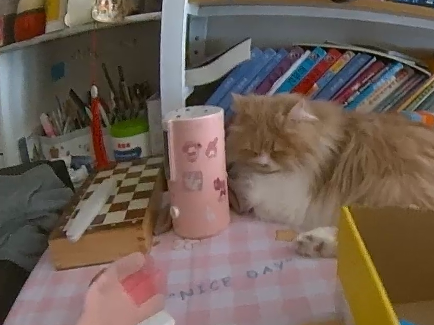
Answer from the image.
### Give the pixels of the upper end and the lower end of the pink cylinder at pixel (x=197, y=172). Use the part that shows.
(x=194, y=106) and (x=204, y=238)

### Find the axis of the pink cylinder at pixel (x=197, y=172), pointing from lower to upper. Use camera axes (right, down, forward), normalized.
(-0.07, -0.95, -0.31)

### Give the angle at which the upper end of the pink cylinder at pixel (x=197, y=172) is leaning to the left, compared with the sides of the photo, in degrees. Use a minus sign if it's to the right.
4

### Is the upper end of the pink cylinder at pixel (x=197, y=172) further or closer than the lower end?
closer

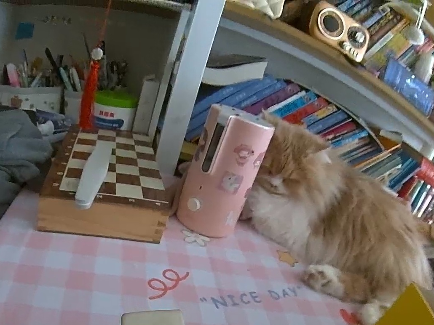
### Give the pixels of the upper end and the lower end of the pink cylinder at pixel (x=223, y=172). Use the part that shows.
(x=246, y=112) and (x=199, y=233)

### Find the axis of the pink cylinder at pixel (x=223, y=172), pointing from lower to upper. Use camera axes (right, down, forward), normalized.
(0.34, -0.89, -0.29)

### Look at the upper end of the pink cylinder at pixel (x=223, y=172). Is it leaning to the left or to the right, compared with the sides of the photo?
right

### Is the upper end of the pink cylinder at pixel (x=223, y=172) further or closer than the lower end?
closer

